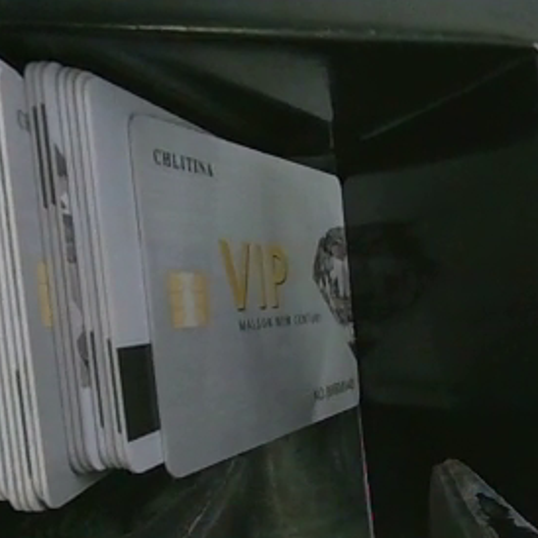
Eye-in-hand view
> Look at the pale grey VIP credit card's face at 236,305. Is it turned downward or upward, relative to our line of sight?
Upward.
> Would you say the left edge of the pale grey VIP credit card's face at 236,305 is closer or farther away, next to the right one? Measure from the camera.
Closer.
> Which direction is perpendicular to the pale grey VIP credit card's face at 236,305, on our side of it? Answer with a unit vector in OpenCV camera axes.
(0.90, -0.11, -0.42)
